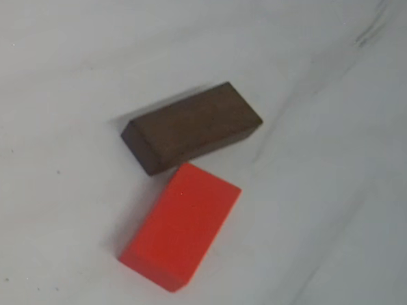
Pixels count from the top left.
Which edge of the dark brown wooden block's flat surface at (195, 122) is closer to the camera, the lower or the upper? The lower edge.
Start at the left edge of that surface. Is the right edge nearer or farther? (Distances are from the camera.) Farther.
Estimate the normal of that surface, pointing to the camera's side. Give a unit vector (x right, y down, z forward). (0.42, -0.53, -0.74)
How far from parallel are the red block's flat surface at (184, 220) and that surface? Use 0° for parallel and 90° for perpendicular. 1 degree.
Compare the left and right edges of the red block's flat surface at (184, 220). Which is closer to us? The left edge.
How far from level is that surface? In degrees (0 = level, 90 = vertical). 1 degree.
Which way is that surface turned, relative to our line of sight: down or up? Up.
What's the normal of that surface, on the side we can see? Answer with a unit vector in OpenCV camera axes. (0.40, -0.53, -0.75)
